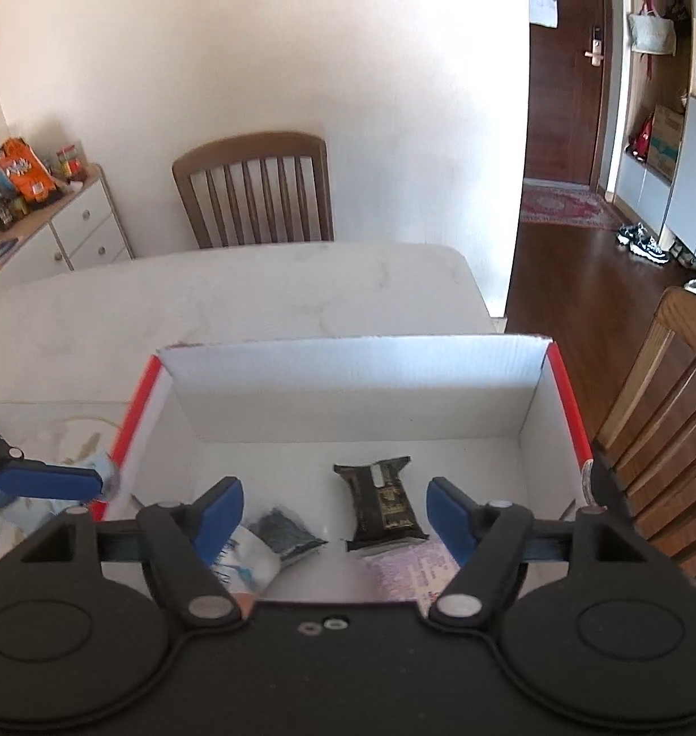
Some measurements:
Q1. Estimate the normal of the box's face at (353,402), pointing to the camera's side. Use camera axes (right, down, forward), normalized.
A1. (-0.04, 0.68, -0.73)

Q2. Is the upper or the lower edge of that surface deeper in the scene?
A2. The lower edge

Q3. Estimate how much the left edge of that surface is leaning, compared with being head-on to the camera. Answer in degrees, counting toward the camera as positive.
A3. -3

